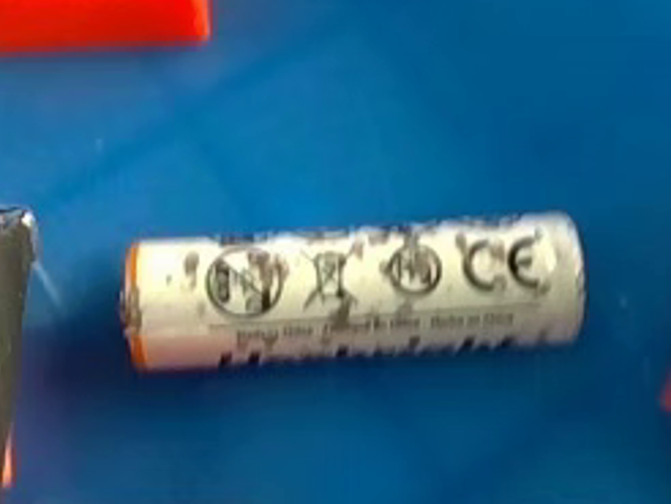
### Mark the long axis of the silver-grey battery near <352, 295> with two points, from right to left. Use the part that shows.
<584, 273> and <123, 317>

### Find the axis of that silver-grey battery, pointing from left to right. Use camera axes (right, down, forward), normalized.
(0.99, -0.09, 0.11)

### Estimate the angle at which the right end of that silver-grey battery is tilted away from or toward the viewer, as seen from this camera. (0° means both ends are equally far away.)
8° away from the viewer

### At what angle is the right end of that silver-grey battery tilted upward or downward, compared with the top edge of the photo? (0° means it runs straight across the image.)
5° upward

